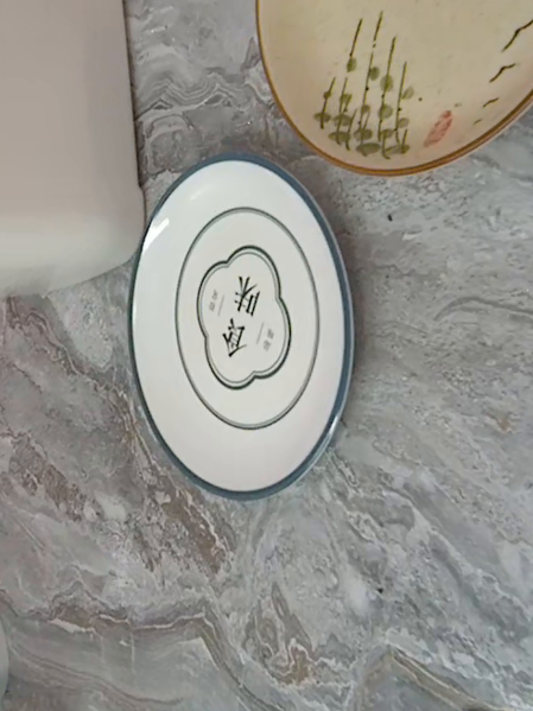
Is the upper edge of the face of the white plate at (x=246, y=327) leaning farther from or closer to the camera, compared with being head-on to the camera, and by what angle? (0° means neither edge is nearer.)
closer by 2 degrees
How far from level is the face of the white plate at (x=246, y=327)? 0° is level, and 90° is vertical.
0 degrees
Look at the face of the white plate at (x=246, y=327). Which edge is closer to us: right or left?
right
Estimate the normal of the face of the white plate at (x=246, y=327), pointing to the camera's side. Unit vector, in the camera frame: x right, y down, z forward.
(-0.69, 0.05, -0.72)
